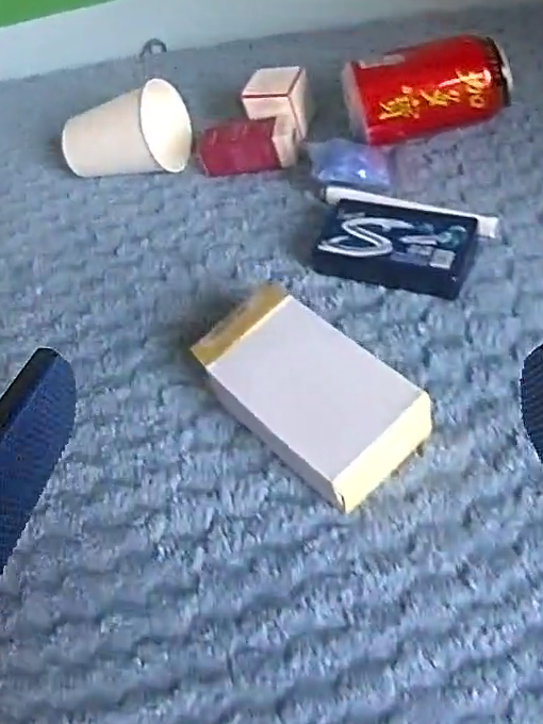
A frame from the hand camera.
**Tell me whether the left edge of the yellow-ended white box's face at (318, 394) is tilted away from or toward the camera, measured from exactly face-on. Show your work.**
Normal (right, down, forward): (-0.29, -0.54, -0.79)
Result: Away from the camera.

